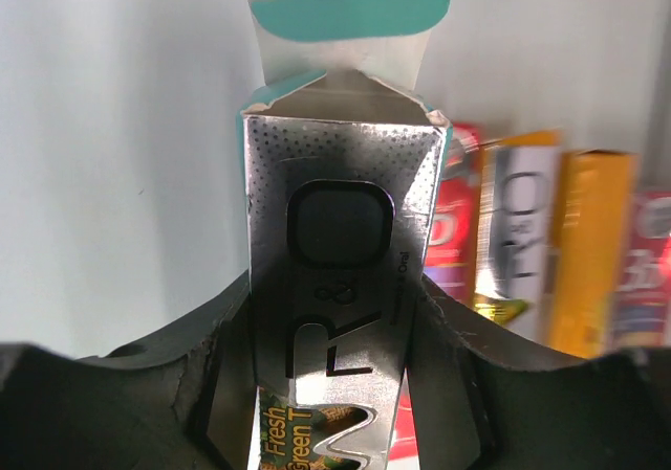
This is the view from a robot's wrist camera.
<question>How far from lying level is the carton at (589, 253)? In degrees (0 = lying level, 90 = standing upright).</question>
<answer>0°</answer>
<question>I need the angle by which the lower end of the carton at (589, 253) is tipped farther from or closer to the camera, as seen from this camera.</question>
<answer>farther by 15°</answer>
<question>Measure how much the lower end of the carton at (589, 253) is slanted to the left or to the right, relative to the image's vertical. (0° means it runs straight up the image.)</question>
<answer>left by 7°</answer>
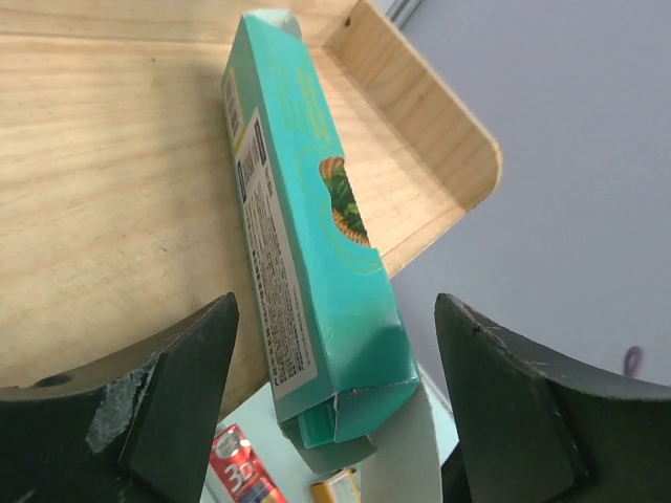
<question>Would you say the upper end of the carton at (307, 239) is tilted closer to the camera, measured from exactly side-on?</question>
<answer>no</answer>
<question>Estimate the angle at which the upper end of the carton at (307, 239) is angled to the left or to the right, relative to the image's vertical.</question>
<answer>left by 14°</answer>
